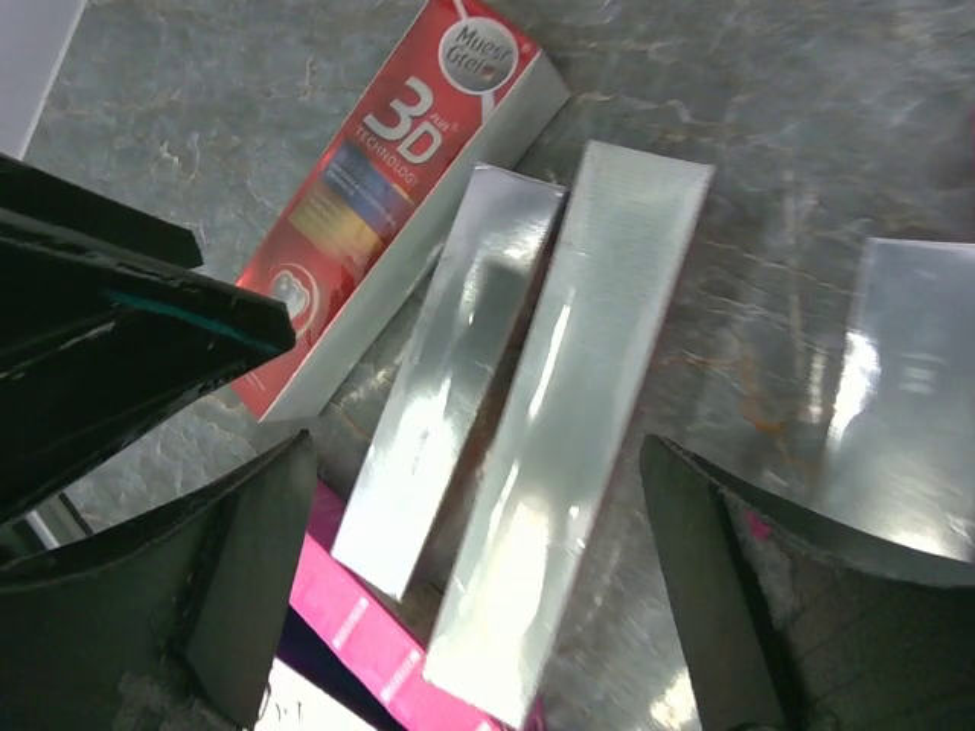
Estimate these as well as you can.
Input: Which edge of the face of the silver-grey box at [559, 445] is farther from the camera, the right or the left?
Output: Left
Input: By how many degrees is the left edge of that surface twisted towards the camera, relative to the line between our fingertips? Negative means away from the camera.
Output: -19
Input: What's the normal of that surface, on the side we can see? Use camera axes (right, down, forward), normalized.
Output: x=-0.32, y=0.01, z=-0.95
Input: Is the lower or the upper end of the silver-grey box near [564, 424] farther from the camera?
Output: Lower
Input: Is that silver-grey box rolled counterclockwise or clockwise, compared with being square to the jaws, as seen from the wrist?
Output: Clockwise
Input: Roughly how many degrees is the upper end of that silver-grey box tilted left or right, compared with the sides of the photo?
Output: Right by 18°
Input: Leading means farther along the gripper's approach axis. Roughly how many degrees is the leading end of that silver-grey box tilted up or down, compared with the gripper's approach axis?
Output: Up by 48°
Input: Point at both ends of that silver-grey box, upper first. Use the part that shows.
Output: [652, 152] and [471, 708]
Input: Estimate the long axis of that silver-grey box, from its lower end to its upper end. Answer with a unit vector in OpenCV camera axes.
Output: x=0.29, y=-0.95, z=-0.11
